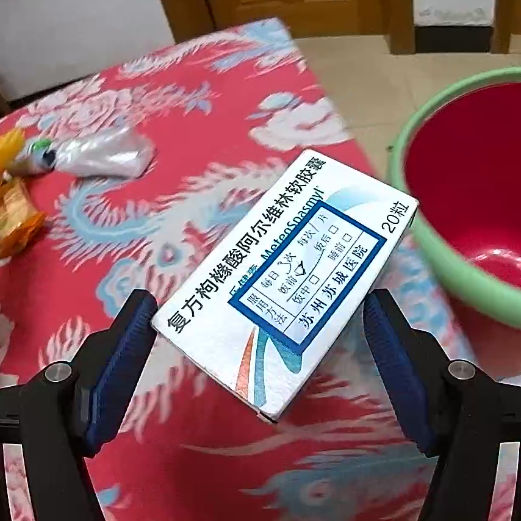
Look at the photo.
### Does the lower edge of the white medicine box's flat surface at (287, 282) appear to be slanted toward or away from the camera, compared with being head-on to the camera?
toward

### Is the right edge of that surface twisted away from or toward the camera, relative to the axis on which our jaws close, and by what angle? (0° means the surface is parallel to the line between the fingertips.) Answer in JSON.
{"direction": "toward", "degrees": 5}

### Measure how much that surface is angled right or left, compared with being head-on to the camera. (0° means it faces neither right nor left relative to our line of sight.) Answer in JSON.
{"direction": "left", "degrees": 2}

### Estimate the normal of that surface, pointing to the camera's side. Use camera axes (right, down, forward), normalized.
x=-0.09, y=-0.47, z=-0.88

